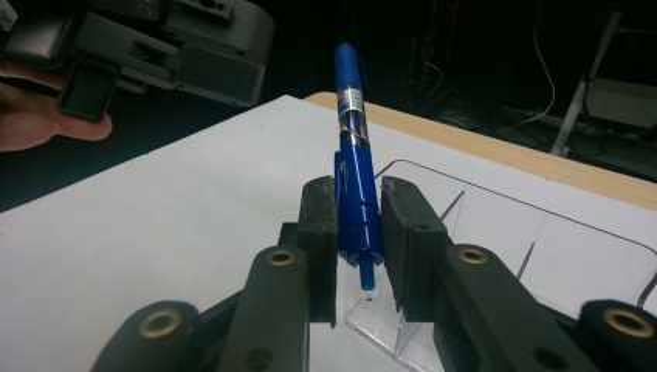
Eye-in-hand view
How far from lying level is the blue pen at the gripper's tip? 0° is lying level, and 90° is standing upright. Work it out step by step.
Ends: lower (365, 298); upper (345, 43)
Axis, upper to lower (right, down, forward): (0.01, 0.80, -0.60)
Up: (-0.03, -0.81, -0.59)
Result: 17 deg

